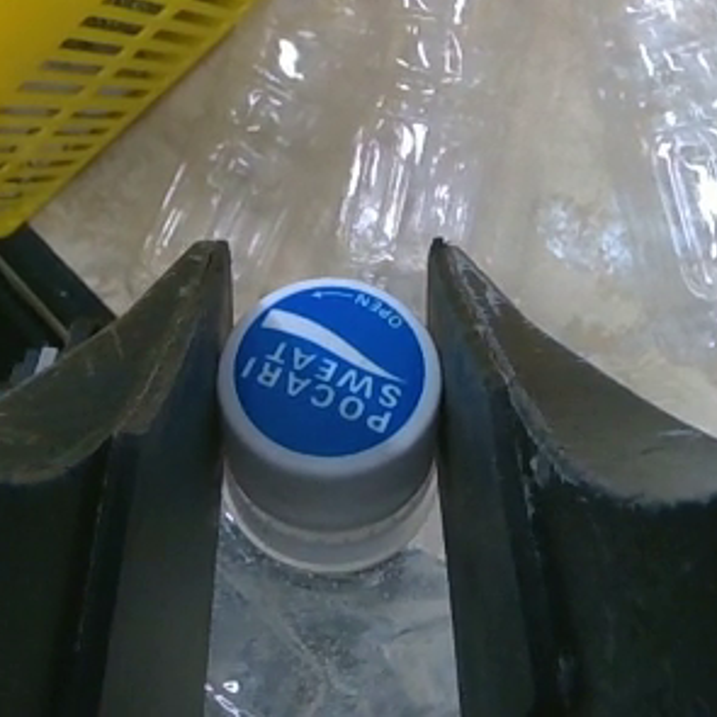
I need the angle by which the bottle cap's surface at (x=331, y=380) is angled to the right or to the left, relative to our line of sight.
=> 3° right
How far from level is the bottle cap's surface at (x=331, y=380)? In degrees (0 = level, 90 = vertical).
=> 46°
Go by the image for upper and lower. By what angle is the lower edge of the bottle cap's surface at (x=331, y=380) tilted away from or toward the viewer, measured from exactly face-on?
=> 27° toward
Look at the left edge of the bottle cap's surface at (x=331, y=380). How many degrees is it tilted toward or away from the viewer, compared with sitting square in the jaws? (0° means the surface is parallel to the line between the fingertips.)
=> 3° toward
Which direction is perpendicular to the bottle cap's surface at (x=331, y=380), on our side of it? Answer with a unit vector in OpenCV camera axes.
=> [0.07, -0.47, -0.88]
